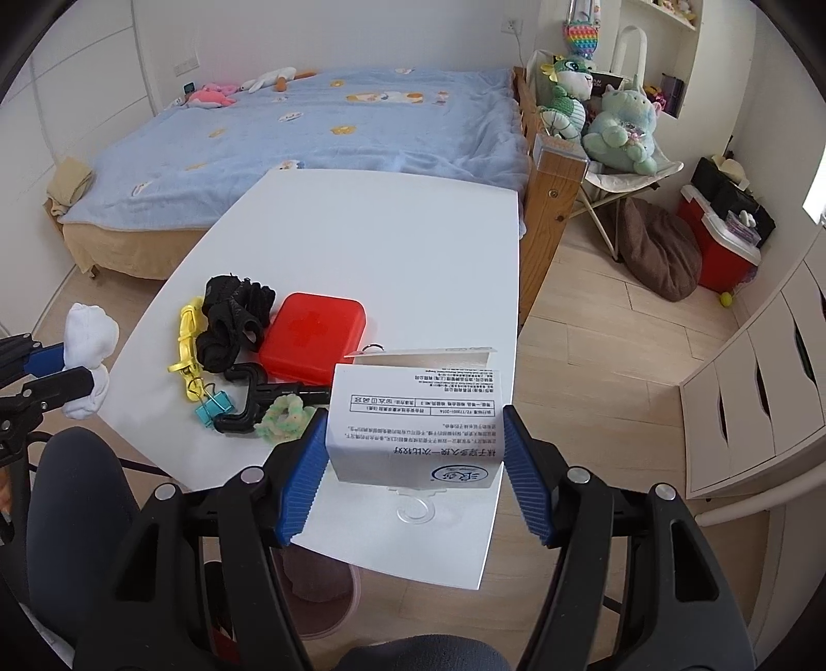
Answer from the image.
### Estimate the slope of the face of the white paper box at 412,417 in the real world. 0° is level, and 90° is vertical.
4°.

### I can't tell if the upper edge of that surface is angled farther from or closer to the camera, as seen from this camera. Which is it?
Farther from the camera.

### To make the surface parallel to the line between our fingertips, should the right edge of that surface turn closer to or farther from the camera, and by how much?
Turn it farther from the camera by 1°.

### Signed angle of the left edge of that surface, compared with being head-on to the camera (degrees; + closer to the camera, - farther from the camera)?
-1

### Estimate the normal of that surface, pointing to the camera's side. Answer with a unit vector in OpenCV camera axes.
[-0.01, -0.50, -0.87]

